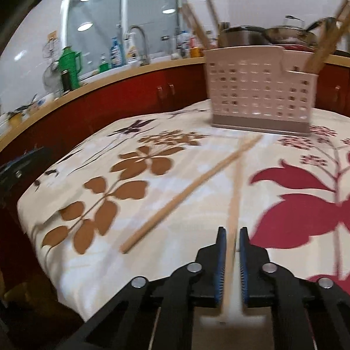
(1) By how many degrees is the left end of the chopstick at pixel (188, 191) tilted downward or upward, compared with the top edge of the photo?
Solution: 39° down
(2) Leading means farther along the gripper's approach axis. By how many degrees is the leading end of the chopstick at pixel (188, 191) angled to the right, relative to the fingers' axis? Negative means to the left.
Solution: 36
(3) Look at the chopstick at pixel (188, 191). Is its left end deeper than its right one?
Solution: no
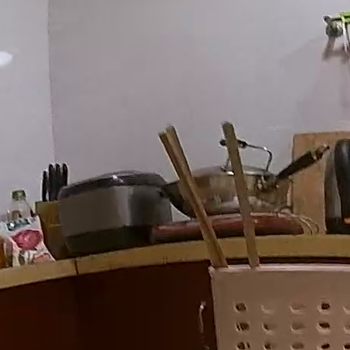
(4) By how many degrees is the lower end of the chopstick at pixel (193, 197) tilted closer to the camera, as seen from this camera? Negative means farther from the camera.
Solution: -3
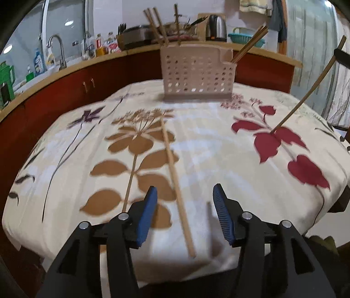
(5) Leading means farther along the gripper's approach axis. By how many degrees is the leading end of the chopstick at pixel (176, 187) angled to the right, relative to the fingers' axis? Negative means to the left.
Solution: -14
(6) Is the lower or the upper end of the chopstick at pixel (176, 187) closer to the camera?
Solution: lower
